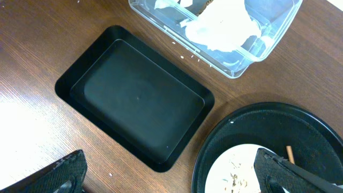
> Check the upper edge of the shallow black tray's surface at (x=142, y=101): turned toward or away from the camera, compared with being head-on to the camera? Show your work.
Normal (right, down, forward): [0.08, -0.21, -0.97]
Result: away
